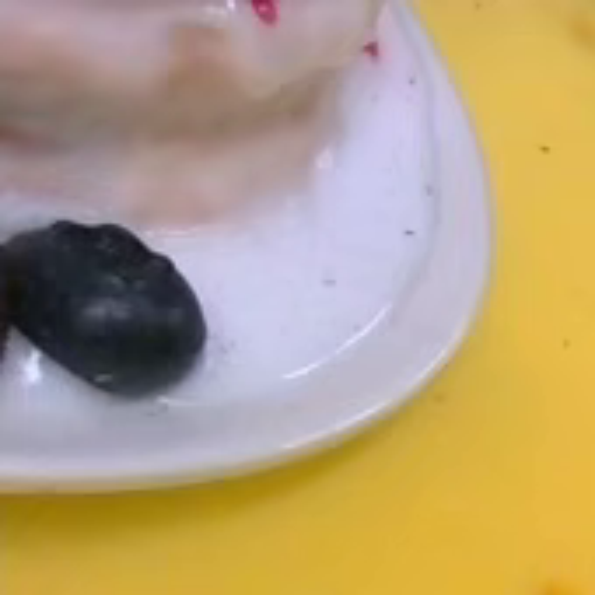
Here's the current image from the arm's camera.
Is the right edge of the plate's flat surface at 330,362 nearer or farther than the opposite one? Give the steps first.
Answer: Normal (right, down, forward): [0.44, -0.60, -0.67]
Result: Farther
